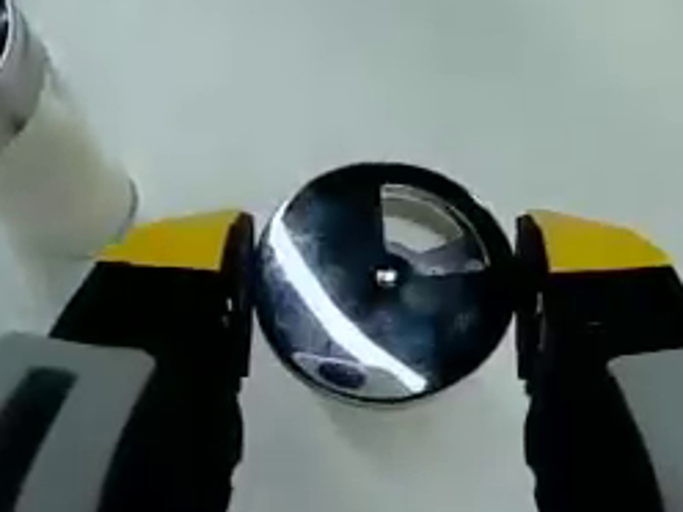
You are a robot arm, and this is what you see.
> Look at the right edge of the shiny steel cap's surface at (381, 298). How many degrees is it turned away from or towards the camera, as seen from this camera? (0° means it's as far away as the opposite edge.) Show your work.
Normal (right, down, forward): (0.03, -0.39, -0.92)
Result: 5 deg away from the camera
